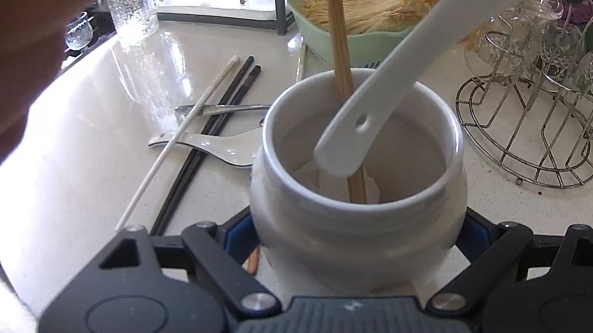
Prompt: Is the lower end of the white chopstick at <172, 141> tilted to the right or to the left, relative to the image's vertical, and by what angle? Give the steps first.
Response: Ends: lower <117, 231>; upper <237, 57>
Result: 35 degrees to the left.

